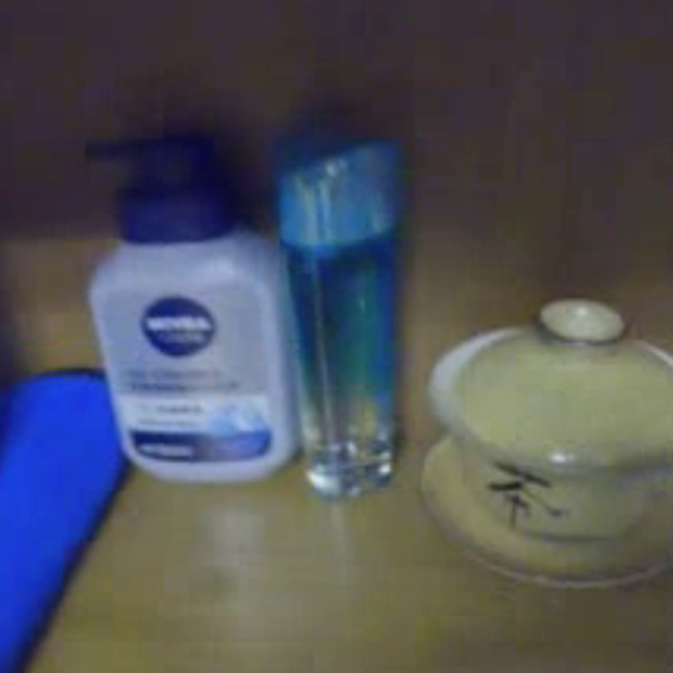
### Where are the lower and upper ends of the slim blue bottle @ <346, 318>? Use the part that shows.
<354, 497> and <338, 141>

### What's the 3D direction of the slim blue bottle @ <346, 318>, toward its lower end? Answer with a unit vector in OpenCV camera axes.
x=0.04, y=0.86, z=0.51

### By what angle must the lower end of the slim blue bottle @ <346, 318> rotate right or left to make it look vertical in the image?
Turn it 3° left.

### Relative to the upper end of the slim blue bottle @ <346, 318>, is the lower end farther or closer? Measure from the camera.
Farther.

